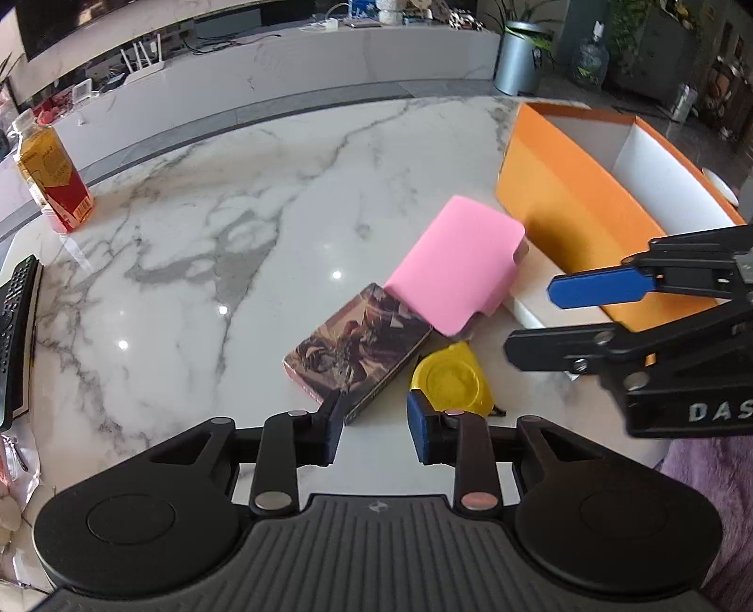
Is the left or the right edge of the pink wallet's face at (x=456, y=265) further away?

left

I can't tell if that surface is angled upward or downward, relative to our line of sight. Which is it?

up

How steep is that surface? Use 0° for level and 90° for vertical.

26 degrees

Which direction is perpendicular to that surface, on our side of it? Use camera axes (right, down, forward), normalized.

[-0.36, -0.35, -0.87]

